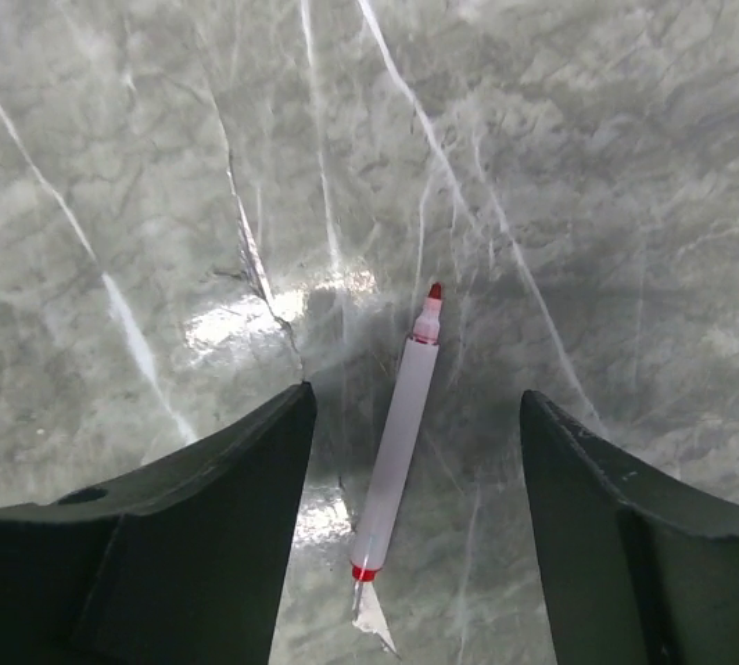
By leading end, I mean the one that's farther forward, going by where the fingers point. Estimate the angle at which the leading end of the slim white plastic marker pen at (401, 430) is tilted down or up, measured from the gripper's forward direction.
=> 45° up
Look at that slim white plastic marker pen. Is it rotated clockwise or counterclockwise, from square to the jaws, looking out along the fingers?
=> Clockwise
